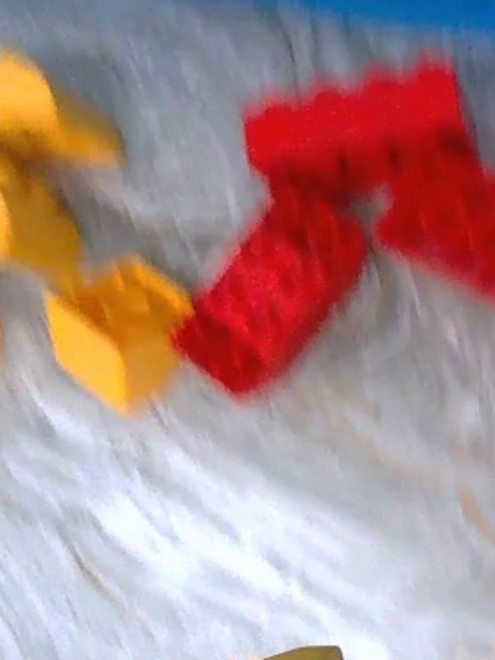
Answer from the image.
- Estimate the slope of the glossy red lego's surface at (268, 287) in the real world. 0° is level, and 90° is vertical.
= 1°
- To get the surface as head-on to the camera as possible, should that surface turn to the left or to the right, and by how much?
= turn it right by 26°
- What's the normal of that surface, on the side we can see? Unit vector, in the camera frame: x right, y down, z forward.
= [-0.45, -0.19, -0.87]
